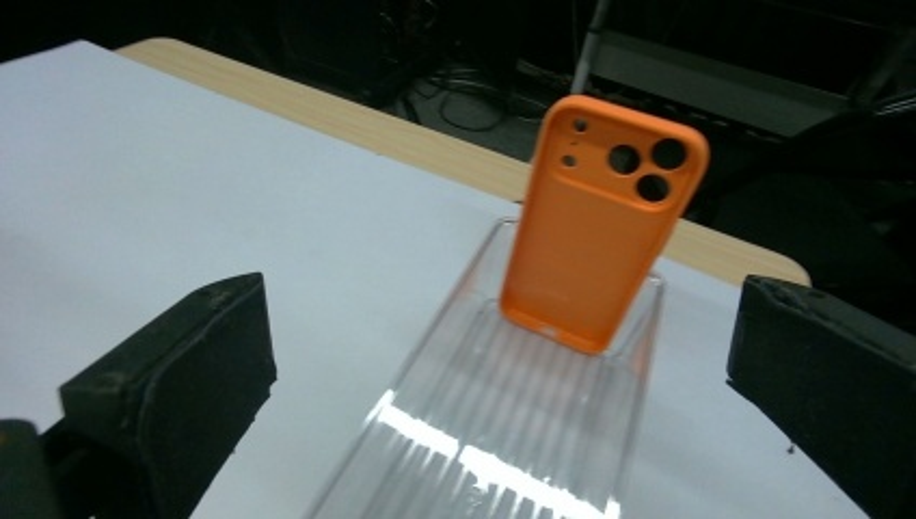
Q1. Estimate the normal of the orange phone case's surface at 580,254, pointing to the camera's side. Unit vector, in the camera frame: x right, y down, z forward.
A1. (-0.41, 0.57, -0.71)

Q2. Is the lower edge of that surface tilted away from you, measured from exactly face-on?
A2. Yep

